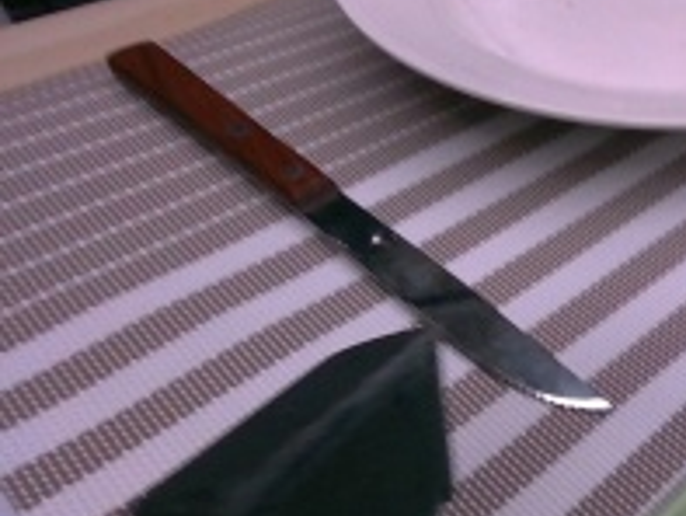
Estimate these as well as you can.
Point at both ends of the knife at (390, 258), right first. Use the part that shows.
(597, 423) and (123, 45)
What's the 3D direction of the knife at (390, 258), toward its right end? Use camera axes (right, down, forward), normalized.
(0.58, 0.52, -0.63)
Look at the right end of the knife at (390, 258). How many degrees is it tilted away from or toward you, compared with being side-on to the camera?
41° toward
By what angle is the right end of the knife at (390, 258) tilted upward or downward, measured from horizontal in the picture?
39° down
